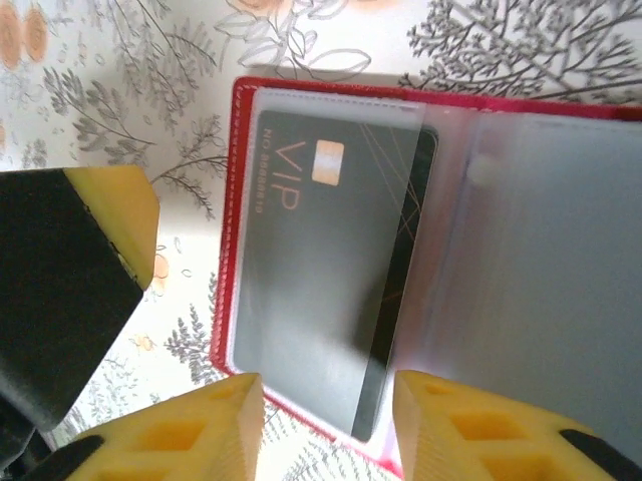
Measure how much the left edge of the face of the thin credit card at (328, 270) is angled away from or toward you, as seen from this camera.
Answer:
36 degrees away
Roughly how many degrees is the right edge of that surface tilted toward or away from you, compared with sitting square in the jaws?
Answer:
36 degrees toward
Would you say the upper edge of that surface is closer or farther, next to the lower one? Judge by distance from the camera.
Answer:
closer
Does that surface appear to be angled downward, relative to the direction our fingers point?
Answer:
no
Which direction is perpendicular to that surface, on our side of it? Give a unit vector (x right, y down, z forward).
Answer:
(-0.59, 0.15, -0.79)
